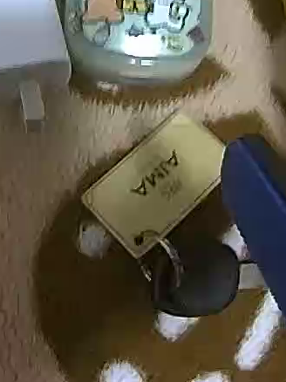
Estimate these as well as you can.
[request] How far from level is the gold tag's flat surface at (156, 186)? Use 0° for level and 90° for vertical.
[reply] 3°
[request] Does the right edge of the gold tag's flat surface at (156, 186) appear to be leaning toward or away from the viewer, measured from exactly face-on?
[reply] Away from the viewer
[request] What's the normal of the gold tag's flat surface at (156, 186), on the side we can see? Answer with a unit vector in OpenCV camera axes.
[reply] (0.17, -0.12, -0.98)
